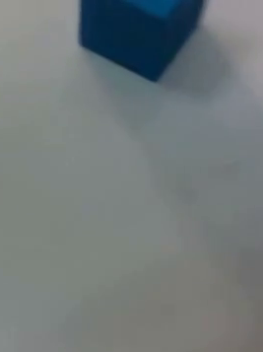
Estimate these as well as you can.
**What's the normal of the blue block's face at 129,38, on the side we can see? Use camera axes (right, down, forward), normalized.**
x=-0.44, y=0.83, z=-0.36

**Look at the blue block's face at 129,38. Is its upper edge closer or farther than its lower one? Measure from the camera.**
closer

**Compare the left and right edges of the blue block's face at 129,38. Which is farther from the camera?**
the left edge

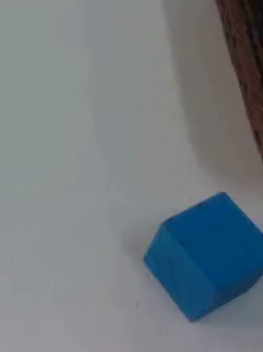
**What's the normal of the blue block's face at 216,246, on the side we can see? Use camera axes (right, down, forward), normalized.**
x=0.14, y=-0.59, z=-0.79

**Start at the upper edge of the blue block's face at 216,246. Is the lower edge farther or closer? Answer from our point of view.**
closer

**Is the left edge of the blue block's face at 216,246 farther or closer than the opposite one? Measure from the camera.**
closer

